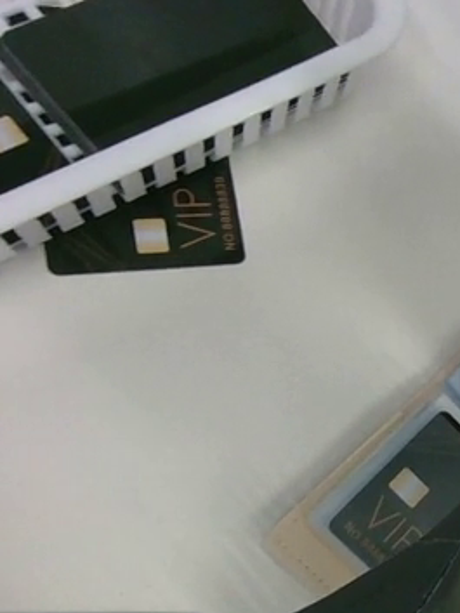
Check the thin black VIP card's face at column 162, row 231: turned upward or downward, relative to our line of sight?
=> Up
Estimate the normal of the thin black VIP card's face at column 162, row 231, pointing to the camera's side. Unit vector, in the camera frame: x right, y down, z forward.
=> x=-0.05, y=-0.29, z=-0.95
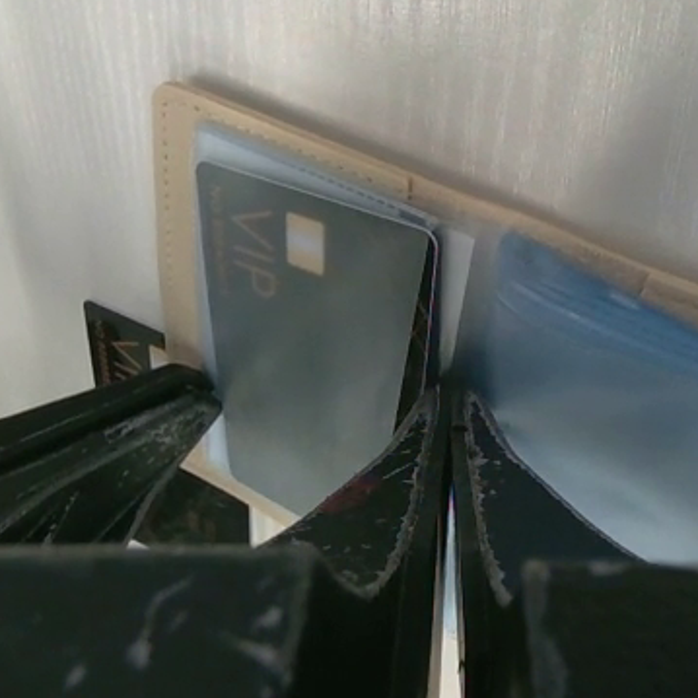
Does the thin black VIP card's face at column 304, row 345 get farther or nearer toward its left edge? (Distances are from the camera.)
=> Farther
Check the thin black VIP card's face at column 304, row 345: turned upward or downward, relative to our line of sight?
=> Down
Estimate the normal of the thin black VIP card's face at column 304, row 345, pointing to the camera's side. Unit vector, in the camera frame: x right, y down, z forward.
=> x=-0.59, y=0.42, z=-0.69
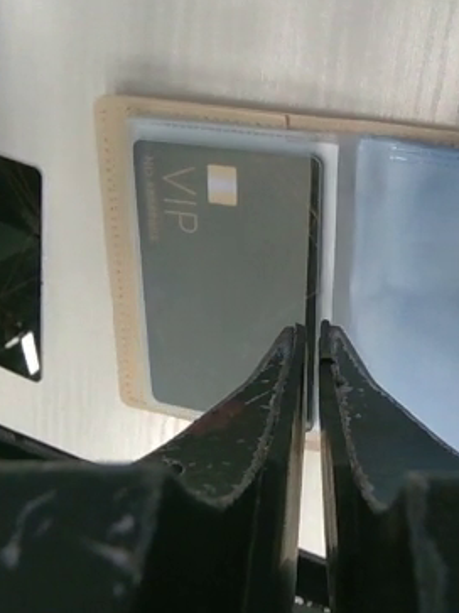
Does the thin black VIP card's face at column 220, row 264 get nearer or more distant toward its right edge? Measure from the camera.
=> Nearer
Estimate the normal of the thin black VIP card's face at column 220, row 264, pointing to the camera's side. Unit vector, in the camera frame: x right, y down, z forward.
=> x=-0.46, y=0.42, z=-0.79
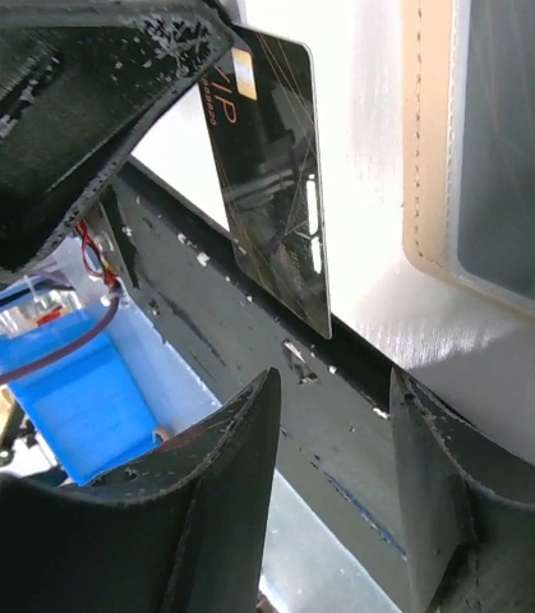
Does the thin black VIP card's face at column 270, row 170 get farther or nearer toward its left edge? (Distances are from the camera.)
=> Farther
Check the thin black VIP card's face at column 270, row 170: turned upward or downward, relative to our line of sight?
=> Down
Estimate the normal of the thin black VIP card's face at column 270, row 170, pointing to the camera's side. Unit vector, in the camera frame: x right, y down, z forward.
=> x=-0.81, y=0.47, z=-0.35
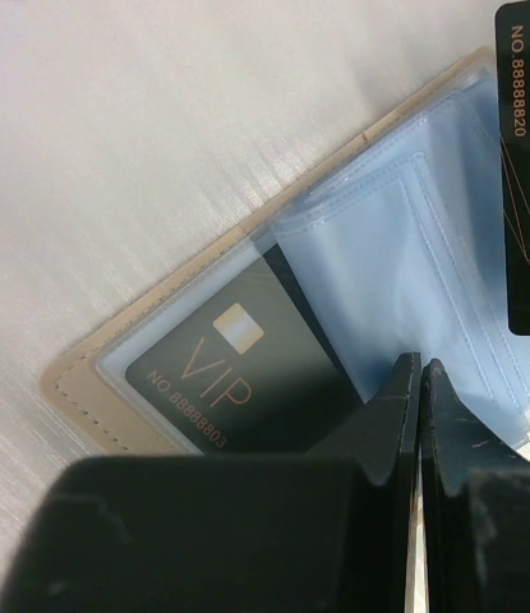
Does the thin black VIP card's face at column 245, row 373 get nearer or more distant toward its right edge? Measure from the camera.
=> More distant
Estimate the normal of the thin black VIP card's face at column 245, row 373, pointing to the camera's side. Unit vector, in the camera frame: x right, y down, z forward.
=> x=0.18, y=-0.01, z=-0.98
